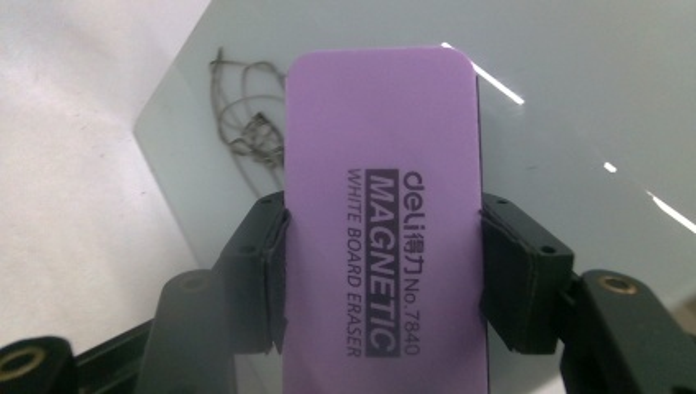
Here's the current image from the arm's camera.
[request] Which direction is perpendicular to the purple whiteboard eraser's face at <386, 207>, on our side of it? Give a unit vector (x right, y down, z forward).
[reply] x=-0.08, y=-0.12, z=-0.99
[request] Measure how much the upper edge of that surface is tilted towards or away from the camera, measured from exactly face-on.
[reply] Away by 5°.
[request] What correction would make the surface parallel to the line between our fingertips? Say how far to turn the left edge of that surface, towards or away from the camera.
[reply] Turn it towards the camera by 5°.
